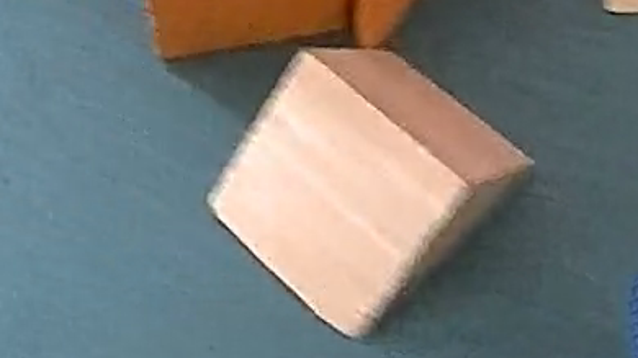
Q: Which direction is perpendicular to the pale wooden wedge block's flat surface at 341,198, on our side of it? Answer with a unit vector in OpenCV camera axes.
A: x=-0.49, y=0.12, z=-0.86
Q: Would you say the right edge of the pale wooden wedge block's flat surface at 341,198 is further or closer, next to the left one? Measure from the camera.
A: closer
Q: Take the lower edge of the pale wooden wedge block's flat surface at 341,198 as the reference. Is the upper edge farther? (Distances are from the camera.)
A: no
